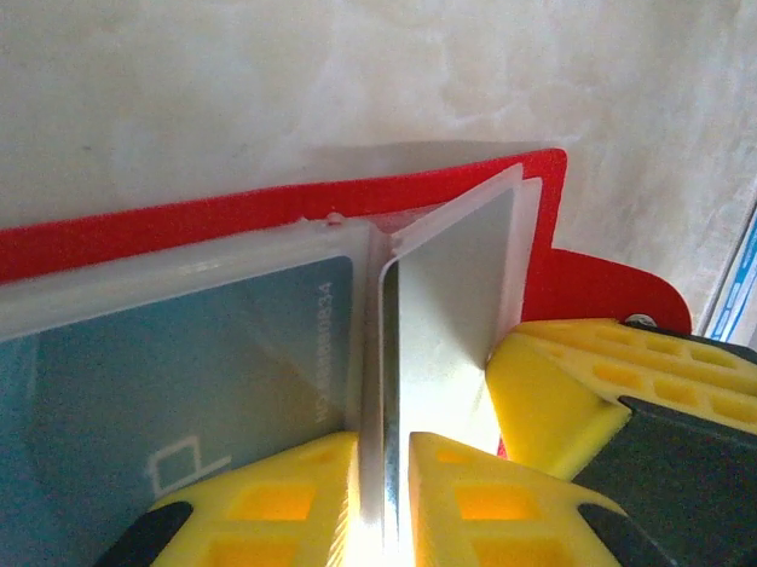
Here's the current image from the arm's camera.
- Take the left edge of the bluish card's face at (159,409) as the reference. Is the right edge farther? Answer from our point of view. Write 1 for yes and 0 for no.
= 1
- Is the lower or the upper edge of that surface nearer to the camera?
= Upper.
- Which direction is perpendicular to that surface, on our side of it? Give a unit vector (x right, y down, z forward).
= [0.73, 0.26, -0.64]
